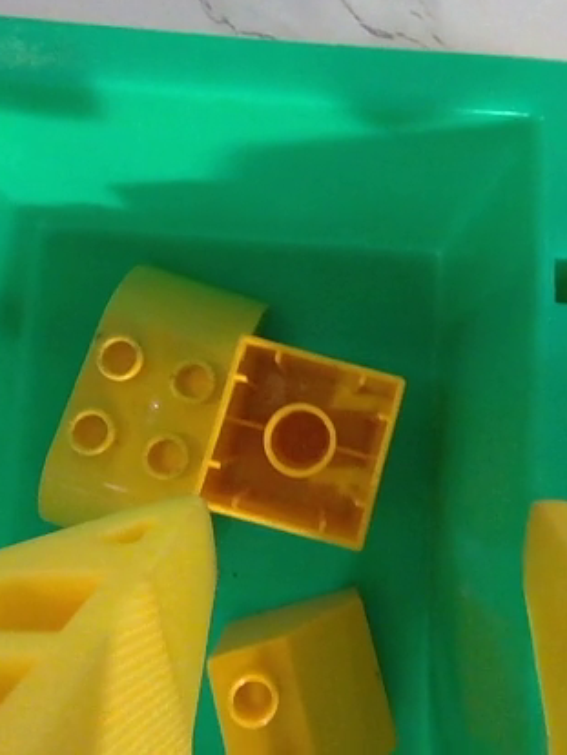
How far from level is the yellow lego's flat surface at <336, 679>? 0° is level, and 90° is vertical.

59°

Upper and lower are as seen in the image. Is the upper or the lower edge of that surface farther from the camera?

upper

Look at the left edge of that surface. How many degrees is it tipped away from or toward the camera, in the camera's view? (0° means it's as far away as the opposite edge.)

58° toward

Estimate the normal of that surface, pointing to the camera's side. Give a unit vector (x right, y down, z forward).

(0.81, -0.27, -0.52)

